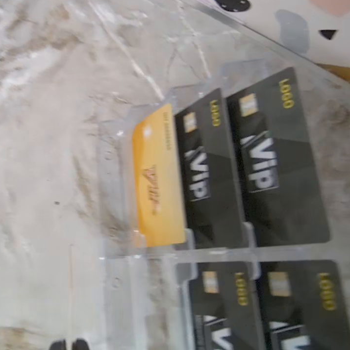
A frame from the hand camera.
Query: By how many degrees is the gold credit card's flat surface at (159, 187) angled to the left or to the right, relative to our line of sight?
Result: to the left by 50 deg
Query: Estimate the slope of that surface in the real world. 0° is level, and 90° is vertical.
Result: 58 deg
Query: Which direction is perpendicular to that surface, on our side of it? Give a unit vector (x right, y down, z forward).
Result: (-0.73, -0.10, -0.68)
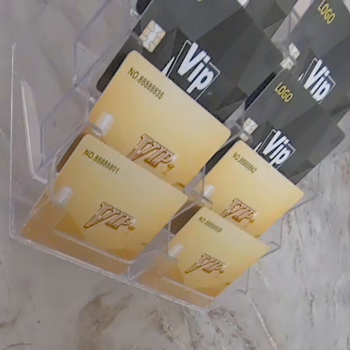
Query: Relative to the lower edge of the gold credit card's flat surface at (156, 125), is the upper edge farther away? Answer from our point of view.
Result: no
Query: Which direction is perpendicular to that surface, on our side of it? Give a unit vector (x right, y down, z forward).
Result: (0.50, 0.56, -0.65)
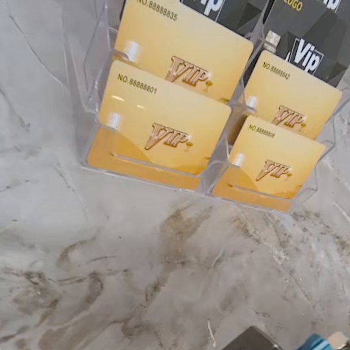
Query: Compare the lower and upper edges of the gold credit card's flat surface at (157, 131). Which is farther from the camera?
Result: the lower edge
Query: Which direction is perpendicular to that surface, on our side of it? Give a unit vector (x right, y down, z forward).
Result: (0.40, 0.47, -0.78)
